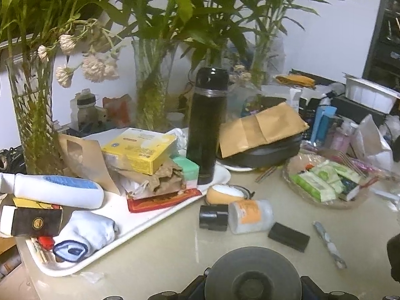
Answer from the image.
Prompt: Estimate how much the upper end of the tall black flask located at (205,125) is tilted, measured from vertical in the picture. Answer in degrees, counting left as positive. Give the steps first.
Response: Ends: upper (210,67); lower (202,184)
Result: -4

